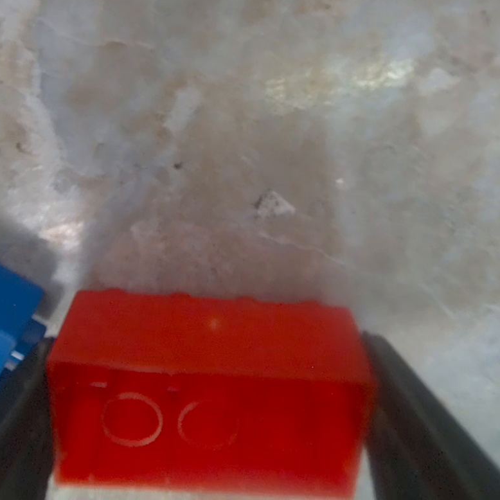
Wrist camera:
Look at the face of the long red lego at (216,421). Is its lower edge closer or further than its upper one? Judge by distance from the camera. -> further
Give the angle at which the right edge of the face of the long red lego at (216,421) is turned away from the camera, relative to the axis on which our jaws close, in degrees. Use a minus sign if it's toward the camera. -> -2
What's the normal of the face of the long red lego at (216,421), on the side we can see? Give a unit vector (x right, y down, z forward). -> x=0.05, y=0.39, z=-0.92
